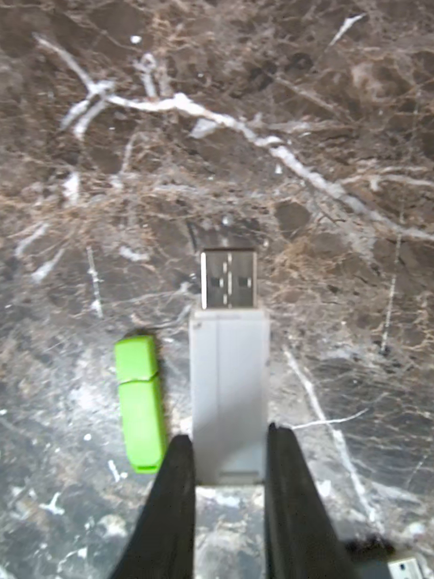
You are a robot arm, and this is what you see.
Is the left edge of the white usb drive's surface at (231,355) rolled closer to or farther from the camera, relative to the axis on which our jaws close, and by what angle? 3 degrees closer.
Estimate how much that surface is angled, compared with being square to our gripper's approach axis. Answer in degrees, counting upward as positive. 18
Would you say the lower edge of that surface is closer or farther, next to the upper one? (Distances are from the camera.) Farther.
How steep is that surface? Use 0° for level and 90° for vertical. 16 degrees.
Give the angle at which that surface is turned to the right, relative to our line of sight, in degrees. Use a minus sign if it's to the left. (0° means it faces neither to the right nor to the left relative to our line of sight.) 3
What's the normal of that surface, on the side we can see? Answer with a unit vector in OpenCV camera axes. x=0.01, y=0.28, z=-0.96
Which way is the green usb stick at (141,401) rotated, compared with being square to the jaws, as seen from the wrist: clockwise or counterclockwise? CCW.
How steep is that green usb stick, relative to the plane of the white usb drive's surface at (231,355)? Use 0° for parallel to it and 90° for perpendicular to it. 11 degrees.
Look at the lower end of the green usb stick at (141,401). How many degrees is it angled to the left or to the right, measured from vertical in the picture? 6 degrees right.
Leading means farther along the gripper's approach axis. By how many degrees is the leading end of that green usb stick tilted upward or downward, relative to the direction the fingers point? 62 degrees up.
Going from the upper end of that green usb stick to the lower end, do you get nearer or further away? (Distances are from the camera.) Further away.
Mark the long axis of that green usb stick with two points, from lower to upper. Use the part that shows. (148,474) and (134,336)
